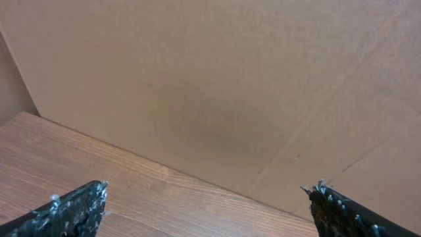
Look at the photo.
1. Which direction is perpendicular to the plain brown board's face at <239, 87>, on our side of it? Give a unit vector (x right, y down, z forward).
x=-0.29, y=0.64, z=-0.71
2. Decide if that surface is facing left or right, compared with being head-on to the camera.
left
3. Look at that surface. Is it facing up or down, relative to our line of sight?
down
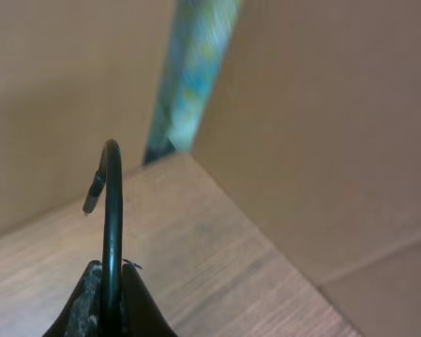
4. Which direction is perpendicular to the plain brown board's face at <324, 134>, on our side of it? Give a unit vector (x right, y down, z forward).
x=-0.71, y=0.38, z=-0.59
